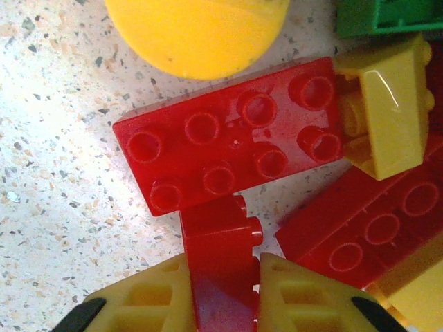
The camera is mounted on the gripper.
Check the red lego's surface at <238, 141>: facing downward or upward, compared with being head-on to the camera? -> Down
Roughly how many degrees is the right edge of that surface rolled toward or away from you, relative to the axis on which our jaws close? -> Away by 6 degrees
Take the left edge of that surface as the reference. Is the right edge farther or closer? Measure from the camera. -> Farther
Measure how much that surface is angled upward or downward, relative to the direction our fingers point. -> Up by 7 degrees
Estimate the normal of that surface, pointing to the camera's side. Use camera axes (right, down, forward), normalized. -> x=0.09, y=0.32, z=-0.94
